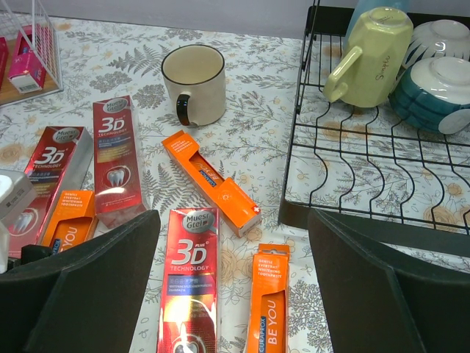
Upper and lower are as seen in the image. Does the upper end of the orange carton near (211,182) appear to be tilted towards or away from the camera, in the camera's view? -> away from the camera
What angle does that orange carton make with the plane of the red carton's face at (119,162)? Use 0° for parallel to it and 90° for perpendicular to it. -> 2 deg
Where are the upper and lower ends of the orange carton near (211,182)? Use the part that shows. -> (168,137) and (255,227)
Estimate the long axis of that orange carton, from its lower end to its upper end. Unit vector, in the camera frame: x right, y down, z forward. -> (-0.64, -0.61, 0.47)
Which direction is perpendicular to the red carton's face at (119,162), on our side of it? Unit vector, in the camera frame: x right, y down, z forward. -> (-0.04, -0.55, -0.83)
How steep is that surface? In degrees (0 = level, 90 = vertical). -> 0 deg
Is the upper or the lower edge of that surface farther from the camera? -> the upper edge
